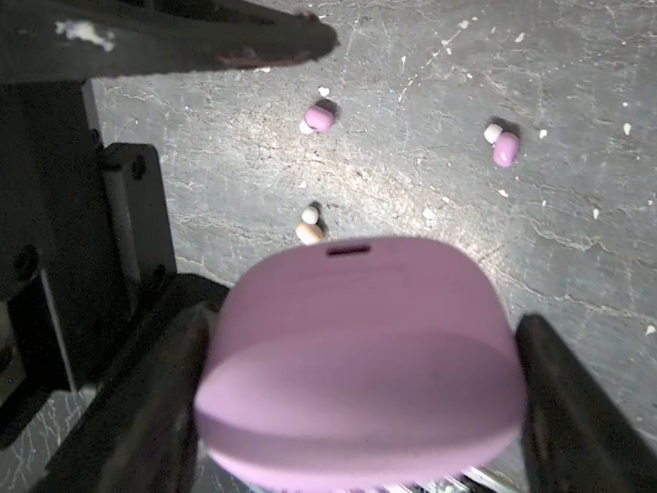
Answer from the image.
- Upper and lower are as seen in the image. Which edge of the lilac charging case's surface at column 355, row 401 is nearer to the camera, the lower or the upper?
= upper
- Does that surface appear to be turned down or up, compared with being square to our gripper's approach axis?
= up
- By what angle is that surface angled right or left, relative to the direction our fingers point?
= 1° right
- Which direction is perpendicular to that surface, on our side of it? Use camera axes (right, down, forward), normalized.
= (-0.03, 0.49, -0.87)
